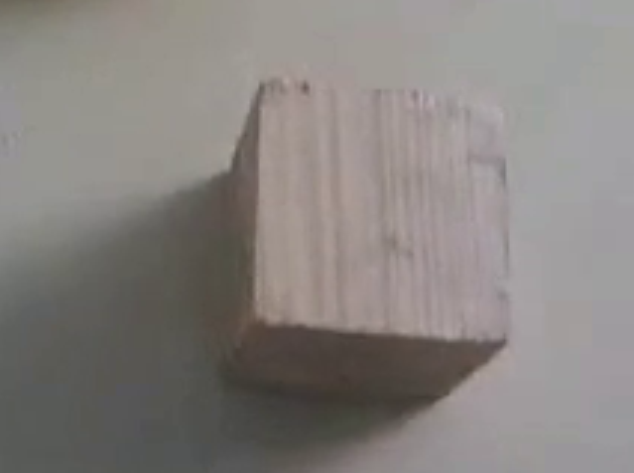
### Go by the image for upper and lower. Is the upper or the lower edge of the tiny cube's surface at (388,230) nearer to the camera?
the lower edge

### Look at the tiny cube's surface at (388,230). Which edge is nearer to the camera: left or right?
the left edge

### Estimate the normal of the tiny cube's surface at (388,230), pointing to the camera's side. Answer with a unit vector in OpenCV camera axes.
[0.18, -0.34, -0.92]

